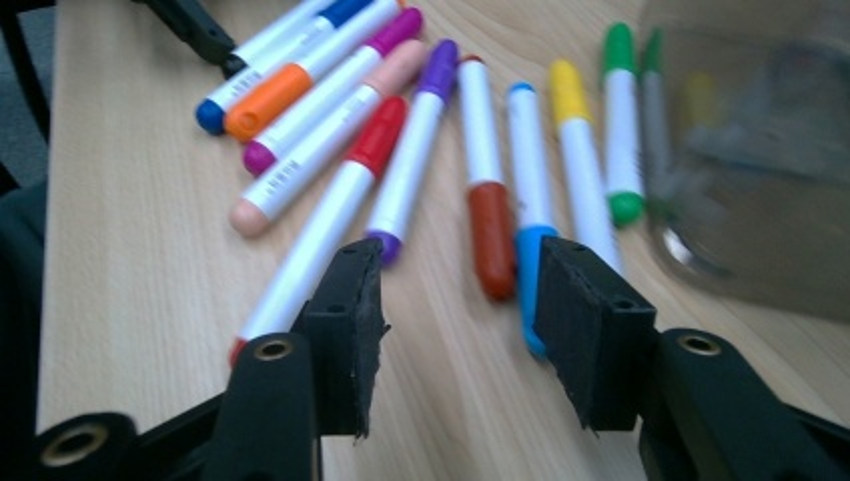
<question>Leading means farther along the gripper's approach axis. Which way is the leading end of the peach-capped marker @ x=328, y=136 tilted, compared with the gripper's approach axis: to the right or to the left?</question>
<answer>right</answer>
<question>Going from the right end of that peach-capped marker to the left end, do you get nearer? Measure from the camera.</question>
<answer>yes</answer>
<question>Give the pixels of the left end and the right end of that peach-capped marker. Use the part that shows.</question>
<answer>x=235, y=228 and x=423, y=43</answer>
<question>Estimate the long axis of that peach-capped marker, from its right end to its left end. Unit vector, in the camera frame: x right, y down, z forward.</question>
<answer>(-0.53, 0.72, -0.44)</answer>
